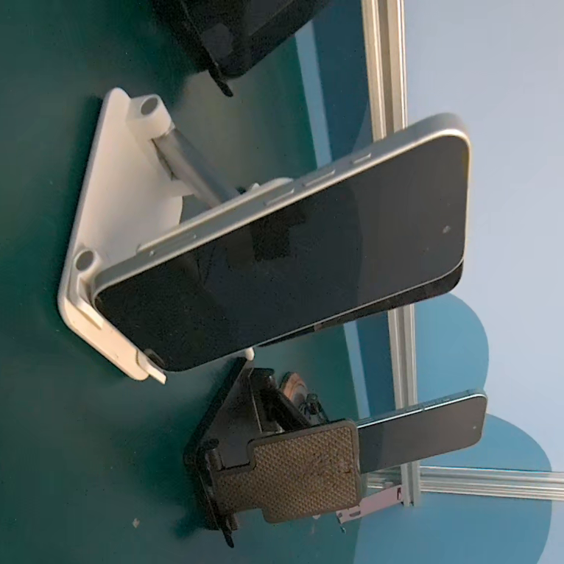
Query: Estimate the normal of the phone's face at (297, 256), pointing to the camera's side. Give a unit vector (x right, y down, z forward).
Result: (0.15, 0.72, -0.68)
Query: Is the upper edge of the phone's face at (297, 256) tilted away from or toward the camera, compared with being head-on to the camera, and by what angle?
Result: 45 degrees toward the camera
